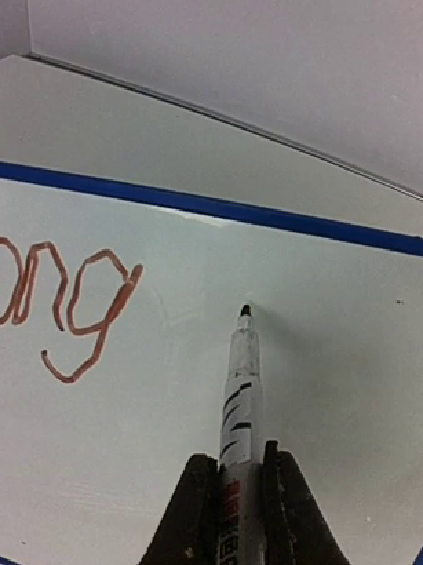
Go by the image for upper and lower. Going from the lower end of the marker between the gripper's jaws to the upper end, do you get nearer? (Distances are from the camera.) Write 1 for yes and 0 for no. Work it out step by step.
Ends: upper (244, 305); lower (240, 564)
Axis, lower to upper (right, down, forward): x=0.07, y=-0.43, z=0.90
Result: 0

